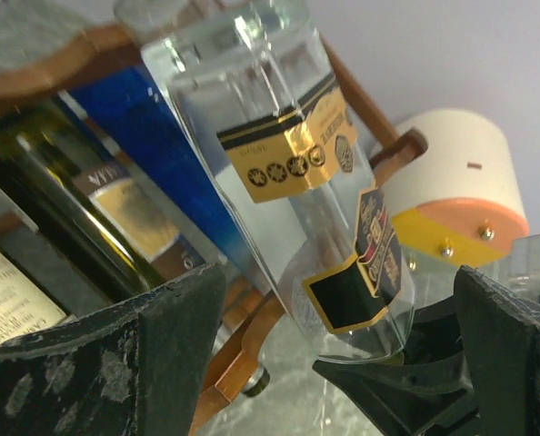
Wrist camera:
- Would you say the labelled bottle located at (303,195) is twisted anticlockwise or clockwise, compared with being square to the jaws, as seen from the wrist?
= anticlockwise
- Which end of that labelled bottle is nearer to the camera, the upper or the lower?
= upper
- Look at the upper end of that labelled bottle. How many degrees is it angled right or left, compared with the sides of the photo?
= left by 25 degrees
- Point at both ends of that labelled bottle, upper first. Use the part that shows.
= (218,12) and (381,360)
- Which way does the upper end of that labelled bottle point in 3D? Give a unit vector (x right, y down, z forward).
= (-0.43, -0.83, -0.36)
